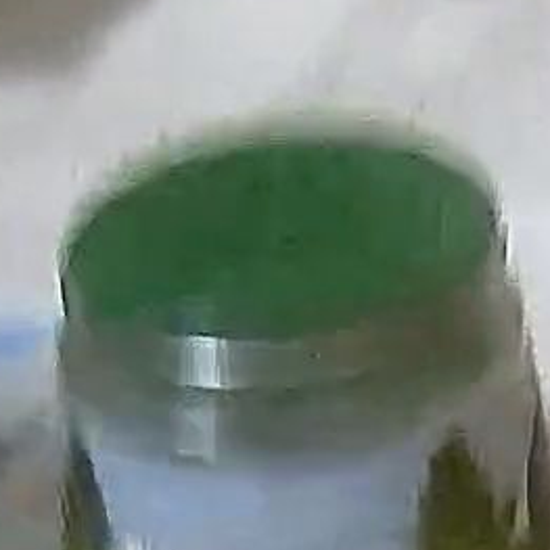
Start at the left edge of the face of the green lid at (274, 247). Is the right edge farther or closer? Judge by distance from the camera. closer
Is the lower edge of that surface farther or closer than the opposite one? closer
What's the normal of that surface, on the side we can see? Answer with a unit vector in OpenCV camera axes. [-0.10, -0.83, -0.55]
